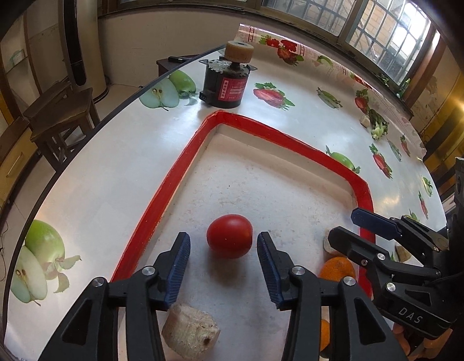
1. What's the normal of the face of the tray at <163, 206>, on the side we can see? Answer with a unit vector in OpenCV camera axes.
x=0.95, y=0.23, z=-0.21
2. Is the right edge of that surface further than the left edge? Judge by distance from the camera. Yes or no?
yes
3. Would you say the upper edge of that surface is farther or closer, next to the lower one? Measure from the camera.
closer
